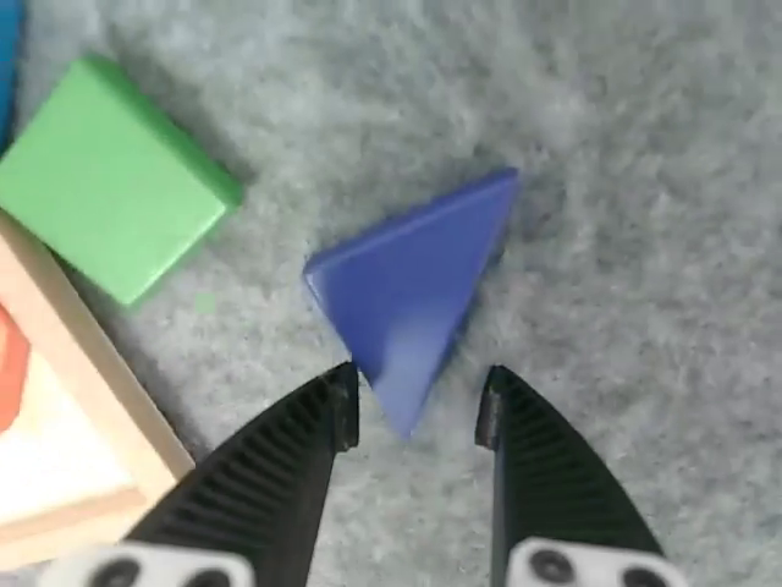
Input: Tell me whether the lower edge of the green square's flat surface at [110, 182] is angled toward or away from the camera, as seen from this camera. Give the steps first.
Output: Normal (right, down, forward): [-0.04, 0.45, -0.89]
Result: away
